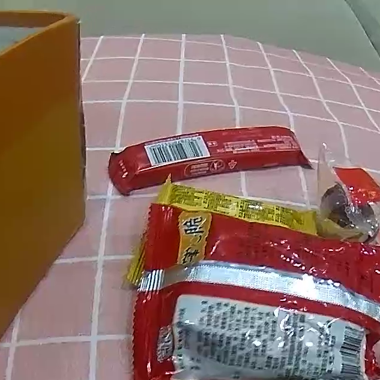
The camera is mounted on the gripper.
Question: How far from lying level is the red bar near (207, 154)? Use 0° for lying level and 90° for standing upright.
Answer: 0 degrees

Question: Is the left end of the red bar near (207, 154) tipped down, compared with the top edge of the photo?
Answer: yes

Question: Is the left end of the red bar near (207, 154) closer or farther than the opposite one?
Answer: closer

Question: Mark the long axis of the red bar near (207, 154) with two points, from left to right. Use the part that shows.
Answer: (108, 173) and (308, 143)

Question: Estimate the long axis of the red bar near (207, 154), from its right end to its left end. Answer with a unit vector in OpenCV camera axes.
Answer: [-0.93, 0.17, -0.32]

